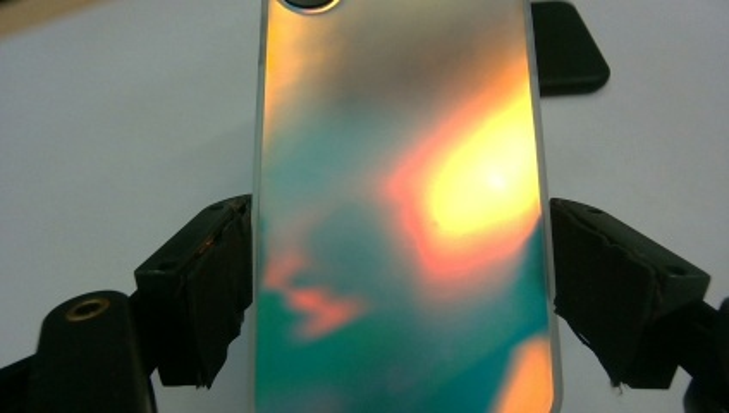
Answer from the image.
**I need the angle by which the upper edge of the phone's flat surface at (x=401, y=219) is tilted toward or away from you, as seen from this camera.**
6 deg away

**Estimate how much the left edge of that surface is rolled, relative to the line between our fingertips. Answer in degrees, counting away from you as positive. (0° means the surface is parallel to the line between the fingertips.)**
-2

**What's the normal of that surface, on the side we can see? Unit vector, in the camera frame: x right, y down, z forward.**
[0.04, -0.13, -0.99]

